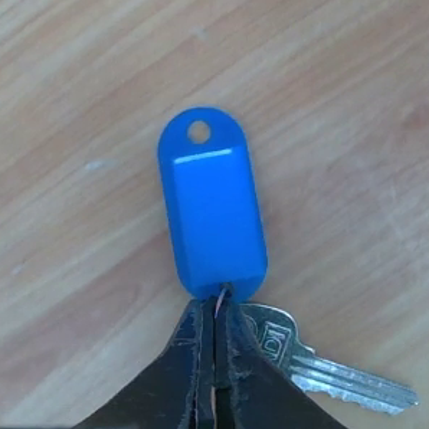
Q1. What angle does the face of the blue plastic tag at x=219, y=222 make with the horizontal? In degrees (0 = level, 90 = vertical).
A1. 3 degrees

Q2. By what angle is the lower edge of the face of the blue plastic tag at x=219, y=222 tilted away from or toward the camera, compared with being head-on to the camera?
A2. Away by 1 degree

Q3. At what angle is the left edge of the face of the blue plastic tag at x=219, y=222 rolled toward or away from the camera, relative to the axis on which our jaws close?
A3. 0 degrees

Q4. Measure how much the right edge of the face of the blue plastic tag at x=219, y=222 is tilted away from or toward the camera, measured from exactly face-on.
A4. 0 degrees

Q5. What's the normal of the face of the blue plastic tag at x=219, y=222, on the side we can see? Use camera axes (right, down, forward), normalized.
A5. x=-0.01, y=0.01, z=-1.00

